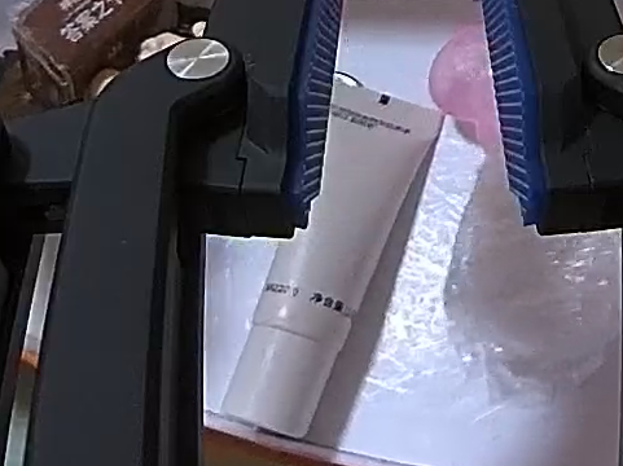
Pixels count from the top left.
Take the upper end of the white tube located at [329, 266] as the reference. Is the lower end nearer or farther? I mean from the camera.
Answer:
Nearer.
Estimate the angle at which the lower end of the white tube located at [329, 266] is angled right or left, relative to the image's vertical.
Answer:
Left by 26°.
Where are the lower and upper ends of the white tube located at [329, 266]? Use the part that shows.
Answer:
[245, 427] and [408, 98]
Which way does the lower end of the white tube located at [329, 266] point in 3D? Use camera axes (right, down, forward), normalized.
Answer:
x=-0.42, y=0.87, z=-0.25
